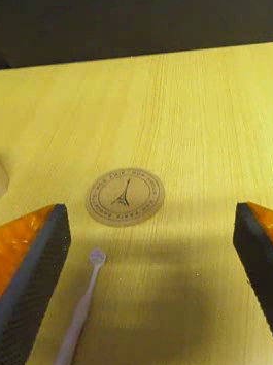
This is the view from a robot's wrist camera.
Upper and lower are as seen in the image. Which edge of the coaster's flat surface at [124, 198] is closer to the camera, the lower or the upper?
the lower edge

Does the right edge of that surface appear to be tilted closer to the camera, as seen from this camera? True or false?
true

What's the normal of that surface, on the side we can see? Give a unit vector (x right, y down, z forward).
(-0.21, -0.60, -0.77)

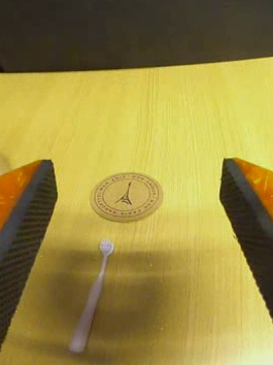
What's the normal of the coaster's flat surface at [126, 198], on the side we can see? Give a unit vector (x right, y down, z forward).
(-0.14, -0.60, -0.79)

